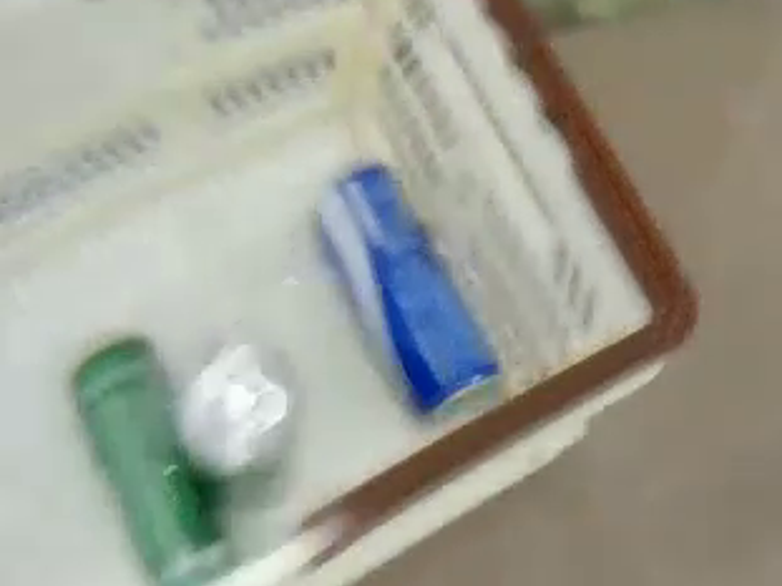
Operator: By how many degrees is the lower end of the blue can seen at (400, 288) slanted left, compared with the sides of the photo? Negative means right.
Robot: -28
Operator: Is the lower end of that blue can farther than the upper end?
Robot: No.
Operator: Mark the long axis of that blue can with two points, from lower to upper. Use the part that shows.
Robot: (462, 399) and (342, 174)
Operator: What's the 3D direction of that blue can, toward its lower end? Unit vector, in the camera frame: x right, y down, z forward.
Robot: x=0.46, y=0.83, z=-0.32
